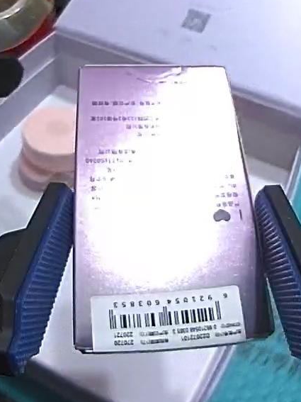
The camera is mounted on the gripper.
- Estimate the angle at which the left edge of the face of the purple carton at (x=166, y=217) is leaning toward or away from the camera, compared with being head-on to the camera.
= toward by 7°
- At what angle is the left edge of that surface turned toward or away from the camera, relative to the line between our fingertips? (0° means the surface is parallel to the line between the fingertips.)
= toward by 6°
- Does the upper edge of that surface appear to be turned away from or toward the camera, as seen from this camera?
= away
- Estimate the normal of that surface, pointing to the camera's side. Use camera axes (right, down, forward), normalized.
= x=0.08, y=-0.40, z=-0.91
